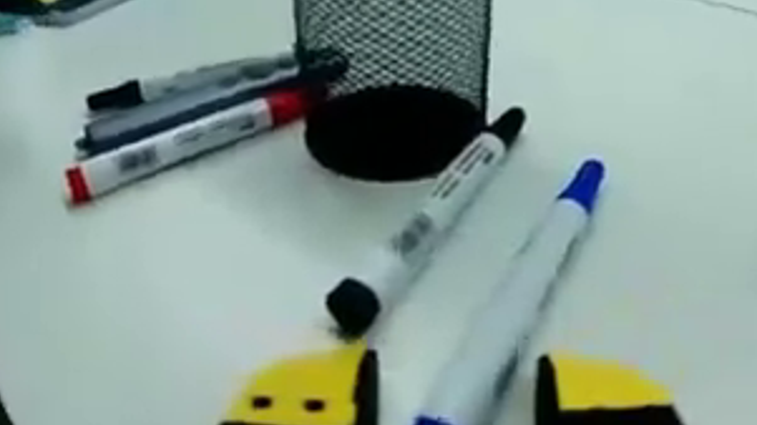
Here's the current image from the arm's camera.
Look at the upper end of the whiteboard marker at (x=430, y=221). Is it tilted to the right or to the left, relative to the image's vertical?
right
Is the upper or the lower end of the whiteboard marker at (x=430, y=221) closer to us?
lower
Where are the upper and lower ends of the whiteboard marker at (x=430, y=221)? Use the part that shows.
(x=518, y=109) and (x=340, y=331)
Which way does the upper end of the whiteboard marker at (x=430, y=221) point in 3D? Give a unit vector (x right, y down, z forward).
x=0.53, y=-0.56, z=0.63
